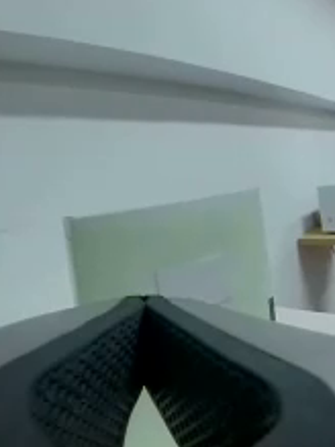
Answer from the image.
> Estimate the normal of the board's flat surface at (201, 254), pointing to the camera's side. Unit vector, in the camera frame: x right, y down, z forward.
x=0.52, y=0.00, z=-0.85
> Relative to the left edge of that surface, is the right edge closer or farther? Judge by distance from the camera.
Farther.
